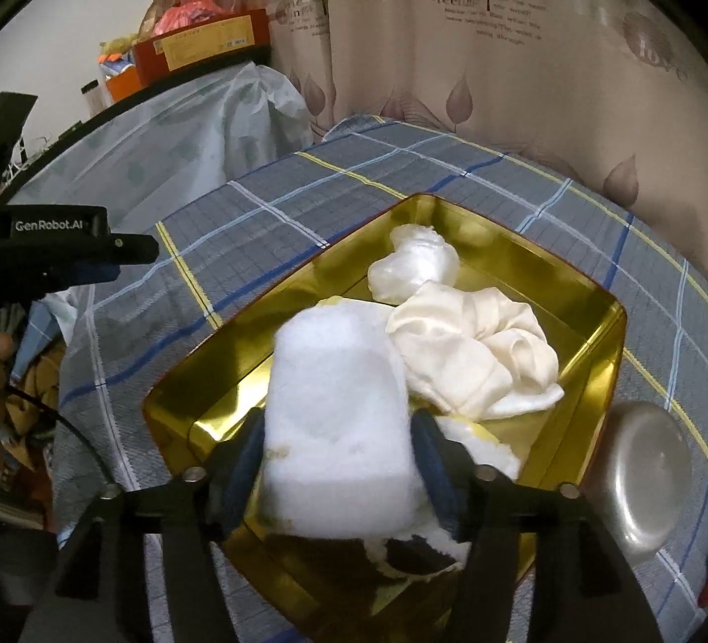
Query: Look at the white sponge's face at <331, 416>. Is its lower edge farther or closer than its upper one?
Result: closer
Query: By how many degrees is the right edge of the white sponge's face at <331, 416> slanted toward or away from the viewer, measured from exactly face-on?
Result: toward by 6 degrees
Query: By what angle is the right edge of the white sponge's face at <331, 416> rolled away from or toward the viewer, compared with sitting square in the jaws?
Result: toward by 5 degrees
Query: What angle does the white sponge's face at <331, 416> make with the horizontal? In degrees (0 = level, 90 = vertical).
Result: 2 degrees
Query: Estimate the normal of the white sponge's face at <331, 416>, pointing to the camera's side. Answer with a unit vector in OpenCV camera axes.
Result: (-0.03, -0.60, -0.80)
